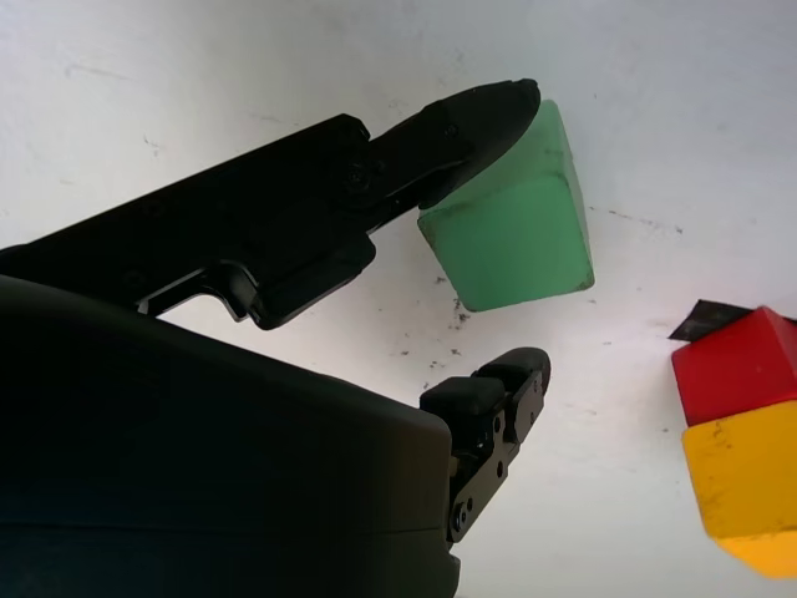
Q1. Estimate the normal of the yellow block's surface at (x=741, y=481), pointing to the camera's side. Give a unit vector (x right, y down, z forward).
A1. x=-0.77, y=-0.53, z=-0.36

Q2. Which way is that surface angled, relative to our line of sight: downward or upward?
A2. upward

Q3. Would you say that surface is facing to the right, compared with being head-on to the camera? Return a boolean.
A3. false

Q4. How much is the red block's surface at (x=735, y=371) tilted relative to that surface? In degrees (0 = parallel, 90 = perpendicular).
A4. 8 deg

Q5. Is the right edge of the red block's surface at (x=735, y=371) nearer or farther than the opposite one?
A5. nearer

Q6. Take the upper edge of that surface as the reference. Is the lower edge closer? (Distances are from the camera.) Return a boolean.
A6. true

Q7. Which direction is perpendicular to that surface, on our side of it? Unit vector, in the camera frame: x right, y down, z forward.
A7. x=-0.83, y=-0.51, z=-0.23

